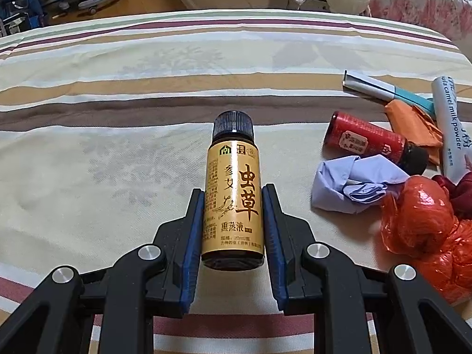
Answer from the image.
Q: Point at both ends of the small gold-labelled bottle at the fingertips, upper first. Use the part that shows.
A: (235,110) and (233,271)
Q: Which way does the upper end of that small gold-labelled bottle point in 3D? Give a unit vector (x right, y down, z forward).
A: [0.01, -0.86, 0.51]
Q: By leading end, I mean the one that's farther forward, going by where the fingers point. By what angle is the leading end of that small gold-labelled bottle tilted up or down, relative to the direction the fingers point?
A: 34 degrees up
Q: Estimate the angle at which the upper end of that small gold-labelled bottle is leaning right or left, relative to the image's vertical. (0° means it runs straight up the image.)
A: 1 degree right
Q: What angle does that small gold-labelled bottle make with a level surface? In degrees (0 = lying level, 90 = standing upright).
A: 3 degrees
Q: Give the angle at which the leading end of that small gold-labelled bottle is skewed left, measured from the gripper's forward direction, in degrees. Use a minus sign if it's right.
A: -1
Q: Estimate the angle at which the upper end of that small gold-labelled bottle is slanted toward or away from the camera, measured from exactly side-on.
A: 30 degrees away
